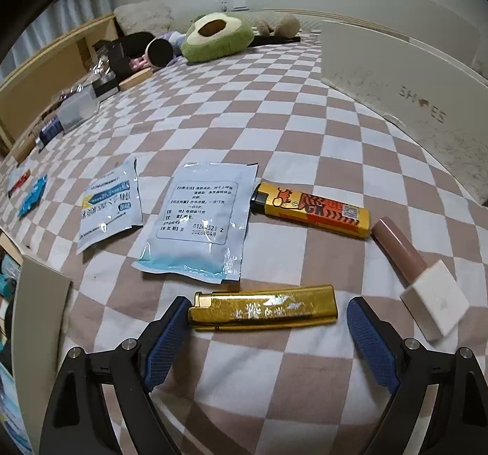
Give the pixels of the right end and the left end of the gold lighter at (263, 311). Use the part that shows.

(337, 302) and (188, 314)

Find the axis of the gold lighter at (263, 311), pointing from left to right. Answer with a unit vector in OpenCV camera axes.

[0.99, -0.09, -0.09]

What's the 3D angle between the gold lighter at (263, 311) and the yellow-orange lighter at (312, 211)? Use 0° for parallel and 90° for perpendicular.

22°.

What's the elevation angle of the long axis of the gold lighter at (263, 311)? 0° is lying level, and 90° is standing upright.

0°.

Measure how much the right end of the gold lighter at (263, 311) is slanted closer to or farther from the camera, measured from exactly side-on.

2° closer to the camera.

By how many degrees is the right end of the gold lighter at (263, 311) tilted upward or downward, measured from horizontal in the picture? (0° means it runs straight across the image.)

5° upward.

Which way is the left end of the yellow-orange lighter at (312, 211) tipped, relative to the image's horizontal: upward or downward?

Upward.

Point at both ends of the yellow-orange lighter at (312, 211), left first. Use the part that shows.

(252, 196) and (371, 228)

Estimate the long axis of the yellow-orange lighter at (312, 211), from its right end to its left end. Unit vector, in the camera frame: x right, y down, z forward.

[-0.93, -0.25, 0.28]

